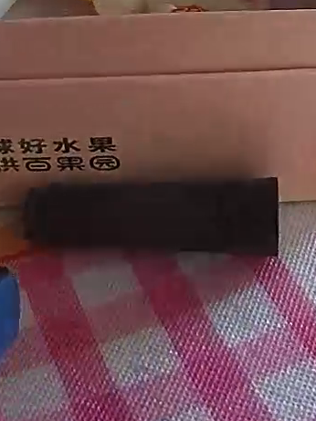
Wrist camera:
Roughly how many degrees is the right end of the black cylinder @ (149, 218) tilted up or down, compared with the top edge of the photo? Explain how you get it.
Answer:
Ends: right (278, 216); left (20, 218)
Result: 0 degrees
